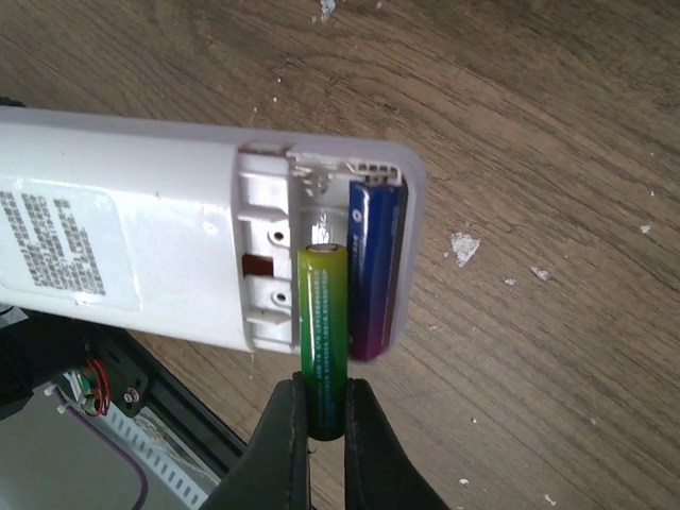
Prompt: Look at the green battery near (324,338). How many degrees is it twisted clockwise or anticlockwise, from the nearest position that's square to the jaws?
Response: 1° anticlockwise.

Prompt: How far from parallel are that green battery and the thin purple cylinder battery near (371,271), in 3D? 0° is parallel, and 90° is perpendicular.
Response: 5°.

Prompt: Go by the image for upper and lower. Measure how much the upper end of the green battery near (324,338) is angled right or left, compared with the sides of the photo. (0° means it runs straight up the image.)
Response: 2° left.

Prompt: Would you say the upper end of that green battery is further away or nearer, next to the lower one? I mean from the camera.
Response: Nearer.

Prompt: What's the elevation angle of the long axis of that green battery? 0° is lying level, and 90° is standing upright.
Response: 5°.

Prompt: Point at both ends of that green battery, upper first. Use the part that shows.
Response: (321,244) and (327,440)

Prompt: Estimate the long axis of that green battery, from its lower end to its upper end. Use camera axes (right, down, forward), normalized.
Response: [-0.01, -0.93, -0.36]

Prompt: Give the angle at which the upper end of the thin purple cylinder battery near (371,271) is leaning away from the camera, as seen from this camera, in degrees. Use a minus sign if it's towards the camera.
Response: -29

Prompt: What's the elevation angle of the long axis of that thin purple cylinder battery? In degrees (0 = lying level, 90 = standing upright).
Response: 9°.

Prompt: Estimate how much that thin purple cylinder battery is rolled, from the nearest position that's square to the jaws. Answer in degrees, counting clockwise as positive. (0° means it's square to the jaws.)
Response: 1

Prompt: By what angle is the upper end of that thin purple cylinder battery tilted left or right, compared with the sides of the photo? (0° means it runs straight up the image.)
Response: 3° right.

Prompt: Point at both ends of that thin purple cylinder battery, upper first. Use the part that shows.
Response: (376,182) and (366,360)

